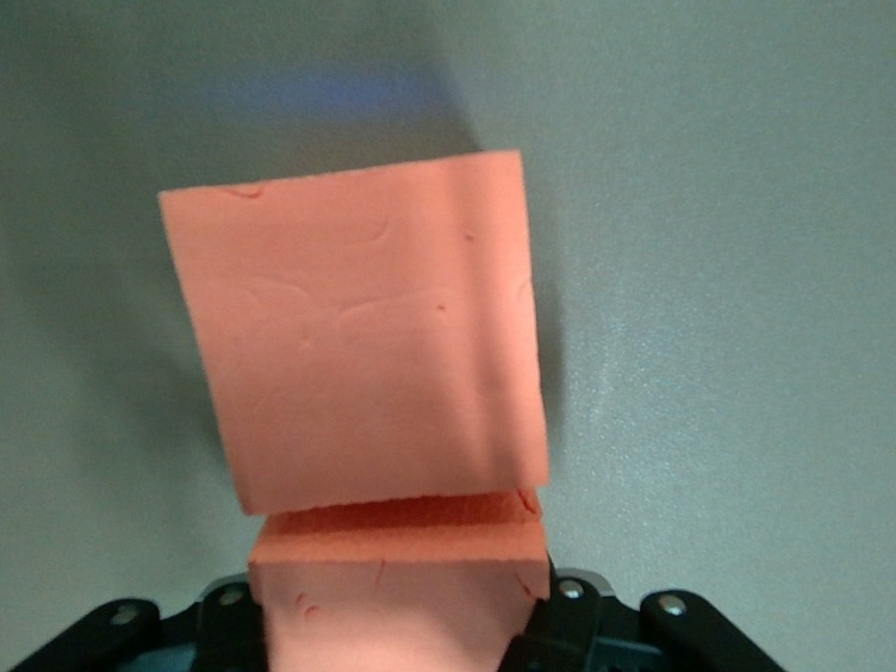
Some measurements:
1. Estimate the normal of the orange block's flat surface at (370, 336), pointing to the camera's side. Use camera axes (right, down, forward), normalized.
[-0.04, 0.25, -0.97]
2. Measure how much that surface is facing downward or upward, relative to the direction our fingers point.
8° downward
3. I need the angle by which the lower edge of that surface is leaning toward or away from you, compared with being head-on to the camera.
14° away from me
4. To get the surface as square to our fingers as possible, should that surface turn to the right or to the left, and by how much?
turn it 2° to the right
